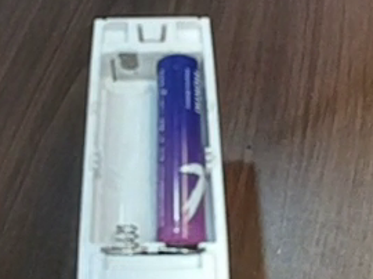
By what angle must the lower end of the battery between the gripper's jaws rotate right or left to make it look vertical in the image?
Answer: 0 degrees
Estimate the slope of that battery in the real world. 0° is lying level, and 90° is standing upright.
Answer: 1 degree
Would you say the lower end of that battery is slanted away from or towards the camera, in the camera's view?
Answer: Towards the camera
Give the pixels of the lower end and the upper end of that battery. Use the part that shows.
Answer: (180, 246) and (178, 55)
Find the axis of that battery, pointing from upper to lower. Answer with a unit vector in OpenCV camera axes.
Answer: (0.02, 0.91, -0.42)
